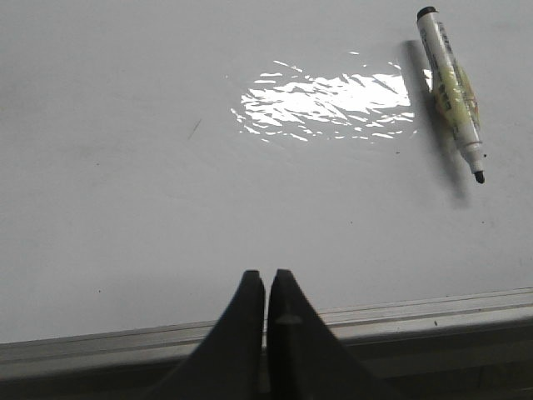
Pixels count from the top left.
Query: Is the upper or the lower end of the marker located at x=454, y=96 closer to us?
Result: the lower end
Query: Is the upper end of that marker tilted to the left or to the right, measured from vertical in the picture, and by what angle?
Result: 18° to the left
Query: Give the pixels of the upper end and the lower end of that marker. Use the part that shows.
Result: x=425, y=7 and x=482, y=182
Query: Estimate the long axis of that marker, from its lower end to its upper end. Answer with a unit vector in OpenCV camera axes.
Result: (-0.14, -0.95, 0.29)
